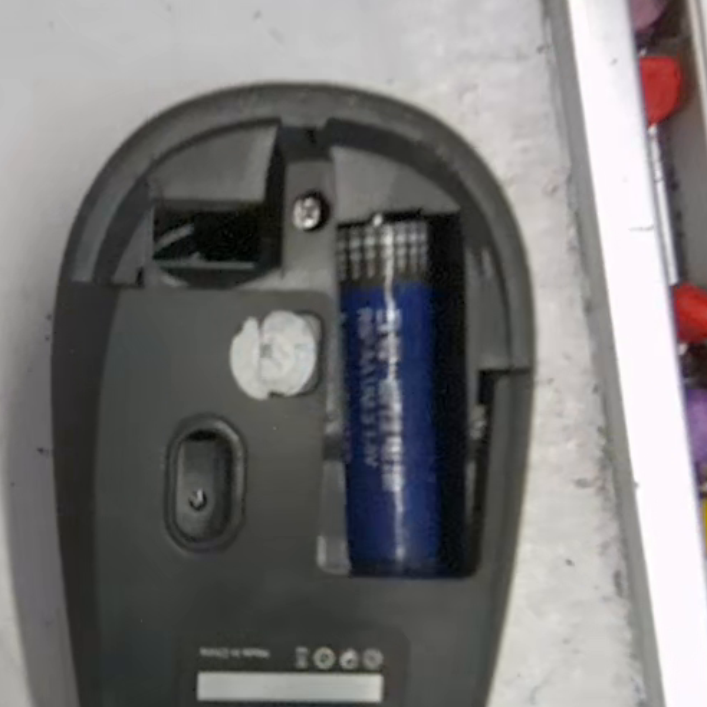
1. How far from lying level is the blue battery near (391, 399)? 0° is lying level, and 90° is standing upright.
3 deg.
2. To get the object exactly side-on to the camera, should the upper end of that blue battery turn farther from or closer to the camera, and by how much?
Turn it 2 deg closer to the camera.
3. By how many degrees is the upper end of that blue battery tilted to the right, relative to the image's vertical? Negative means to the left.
-1
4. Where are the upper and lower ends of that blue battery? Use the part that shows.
(387, 218) and (396, 575)
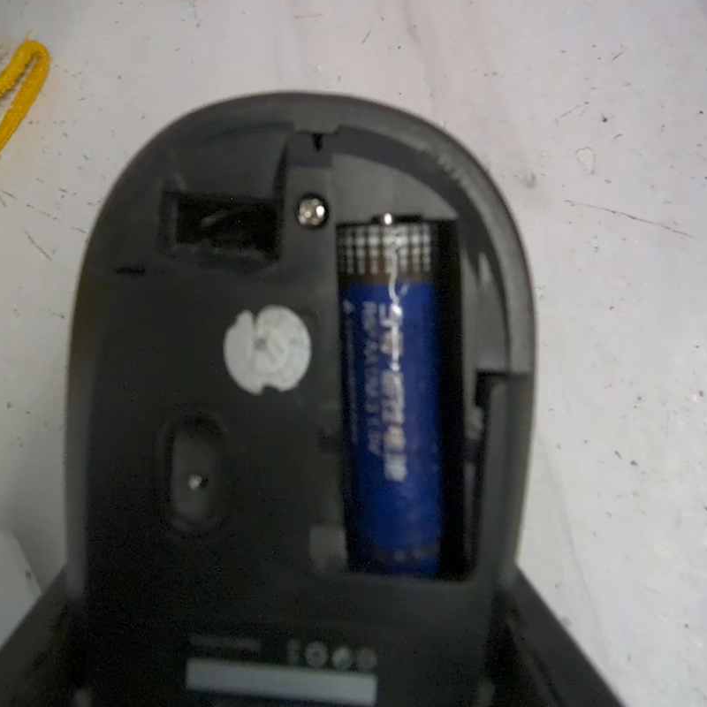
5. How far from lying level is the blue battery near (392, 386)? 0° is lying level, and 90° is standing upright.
17 deg.
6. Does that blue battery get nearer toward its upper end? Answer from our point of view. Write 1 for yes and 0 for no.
1
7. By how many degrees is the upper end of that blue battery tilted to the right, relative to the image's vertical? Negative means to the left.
-2
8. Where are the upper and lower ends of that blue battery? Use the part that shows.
(387, 219) and (398, 574)
